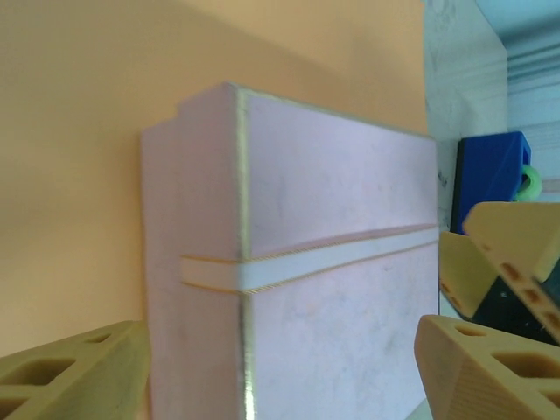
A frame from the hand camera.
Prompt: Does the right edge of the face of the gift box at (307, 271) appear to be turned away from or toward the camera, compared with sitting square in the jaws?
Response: away

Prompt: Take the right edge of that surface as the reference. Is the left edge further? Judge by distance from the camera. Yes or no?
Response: no

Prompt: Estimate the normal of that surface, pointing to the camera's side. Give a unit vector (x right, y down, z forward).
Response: (0.70, 0.00, -0.71)

